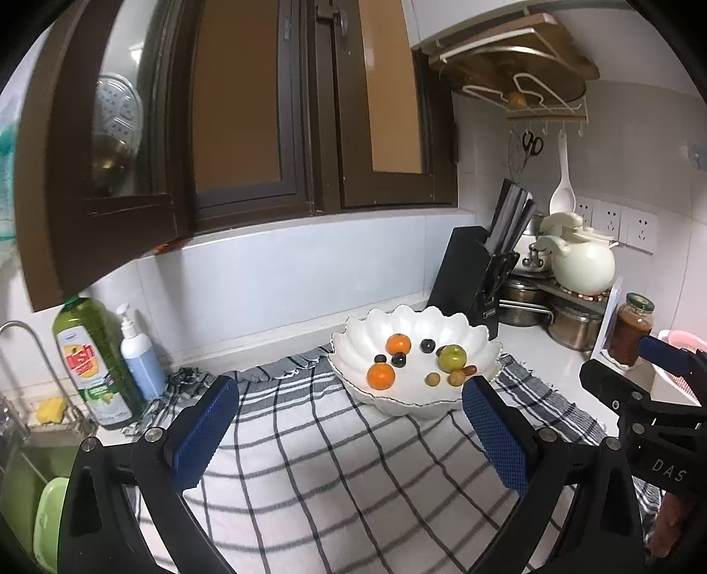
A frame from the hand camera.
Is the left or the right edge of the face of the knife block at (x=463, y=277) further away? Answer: left
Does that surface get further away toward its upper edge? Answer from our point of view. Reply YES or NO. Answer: NO
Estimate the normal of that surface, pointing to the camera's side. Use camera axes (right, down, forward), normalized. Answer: [-0.89, 0.18, -0.41]
